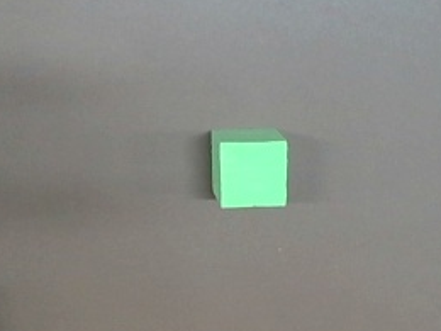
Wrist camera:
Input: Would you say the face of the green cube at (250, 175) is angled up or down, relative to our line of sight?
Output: down
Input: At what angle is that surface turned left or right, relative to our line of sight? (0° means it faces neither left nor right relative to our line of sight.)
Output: 7° right
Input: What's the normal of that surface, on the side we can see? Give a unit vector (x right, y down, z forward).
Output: [0.08, 0.25, -0.97]
